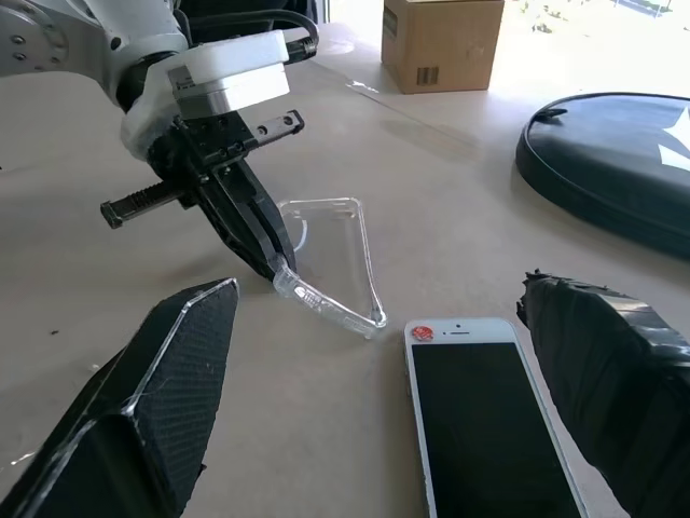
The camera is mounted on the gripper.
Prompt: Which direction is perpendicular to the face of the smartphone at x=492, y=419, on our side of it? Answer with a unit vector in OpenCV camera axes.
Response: x=-0.01, y=-0.77, z=-0.63

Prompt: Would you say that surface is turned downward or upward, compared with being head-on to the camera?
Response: upward

